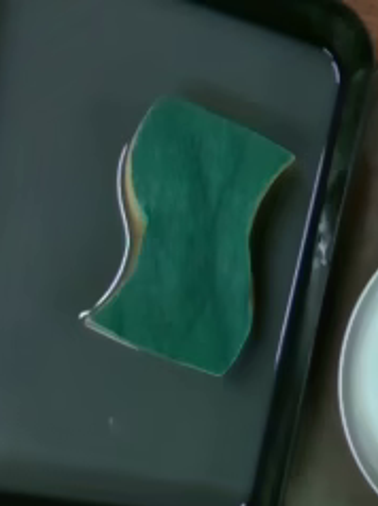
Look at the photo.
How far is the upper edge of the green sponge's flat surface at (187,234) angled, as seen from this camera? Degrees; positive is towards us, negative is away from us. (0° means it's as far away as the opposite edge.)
-6
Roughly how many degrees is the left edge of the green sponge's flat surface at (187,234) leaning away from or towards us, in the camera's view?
Towards by 4 degrees.
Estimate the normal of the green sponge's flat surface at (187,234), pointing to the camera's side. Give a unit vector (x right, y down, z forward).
[0.06, -0.09, -0.99]
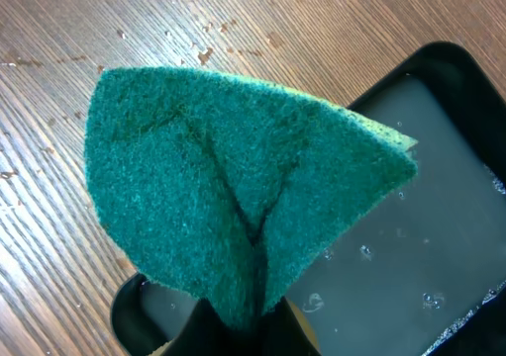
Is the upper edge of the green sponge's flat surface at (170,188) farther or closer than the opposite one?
Closer.
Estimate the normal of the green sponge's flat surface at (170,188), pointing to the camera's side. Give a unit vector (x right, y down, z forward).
[-0.22, 0.11, -0.97]
